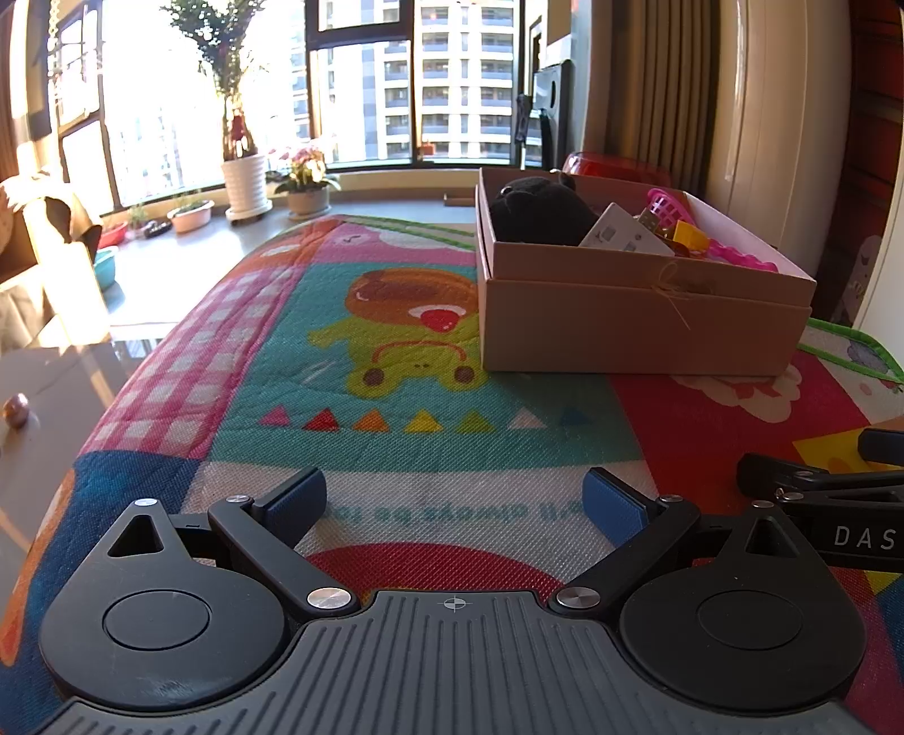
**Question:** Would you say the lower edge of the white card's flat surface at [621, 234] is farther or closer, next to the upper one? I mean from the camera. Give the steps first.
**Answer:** Normal (right, down, forward): (-0.02, -0.13, -0.99)
Result: closer

